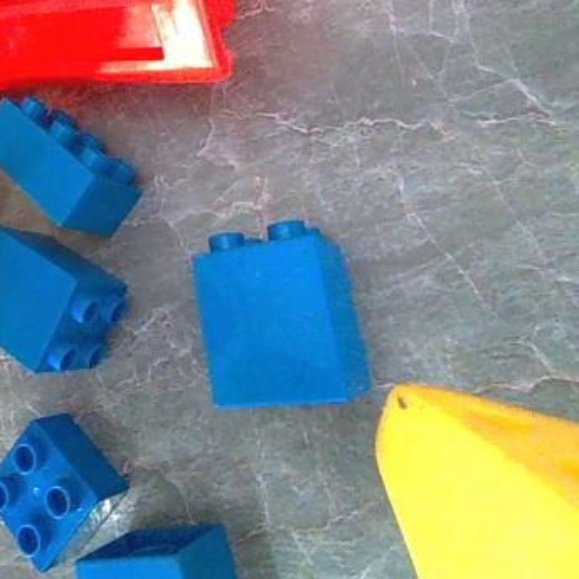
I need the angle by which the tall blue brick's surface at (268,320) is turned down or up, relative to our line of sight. 0 degrees
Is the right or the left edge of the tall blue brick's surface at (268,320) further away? the left edge
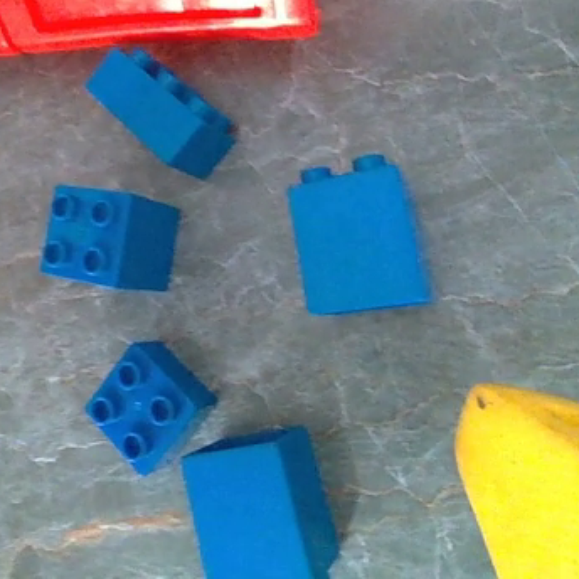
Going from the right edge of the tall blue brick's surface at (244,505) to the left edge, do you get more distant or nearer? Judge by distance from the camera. more distant
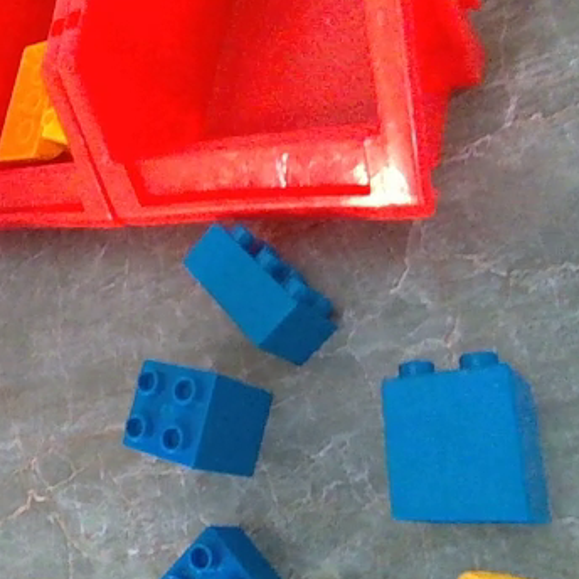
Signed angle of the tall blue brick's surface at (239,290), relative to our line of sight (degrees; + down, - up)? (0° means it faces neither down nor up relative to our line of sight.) -19
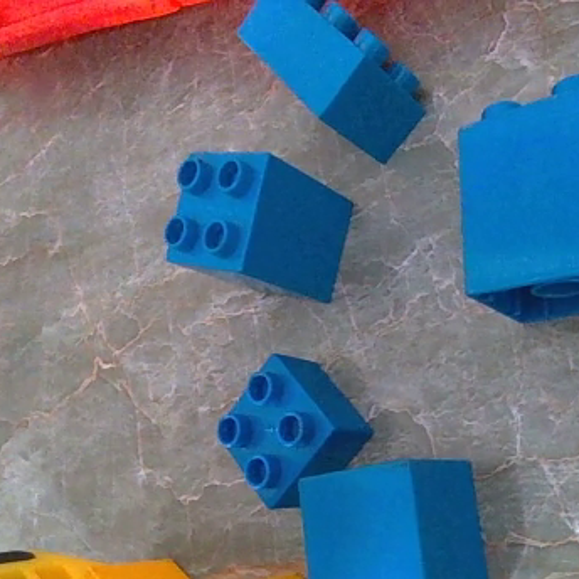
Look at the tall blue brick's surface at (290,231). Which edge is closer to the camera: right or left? the left edge
